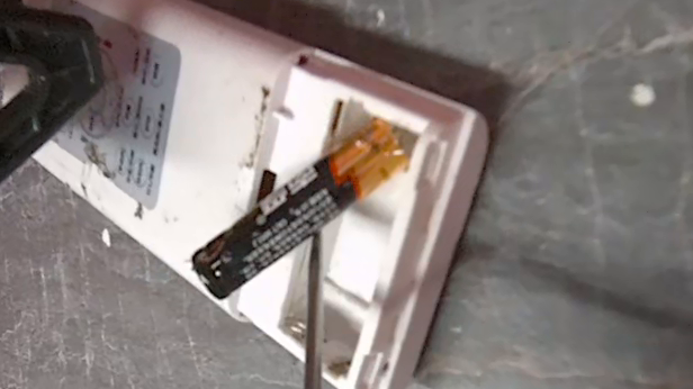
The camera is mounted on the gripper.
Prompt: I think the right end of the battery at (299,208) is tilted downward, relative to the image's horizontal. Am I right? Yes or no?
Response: no

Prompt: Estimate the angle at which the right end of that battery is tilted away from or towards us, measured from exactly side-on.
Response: towards us by 17 deg

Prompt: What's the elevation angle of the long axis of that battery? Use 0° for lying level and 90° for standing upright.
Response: 21 deg

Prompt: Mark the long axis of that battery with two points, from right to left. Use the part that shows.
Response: (399,132) and (202,283)

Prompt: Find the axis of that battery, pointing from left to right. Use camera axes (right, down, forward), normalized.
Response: x=0.80, y=-0.56, z=-0.22

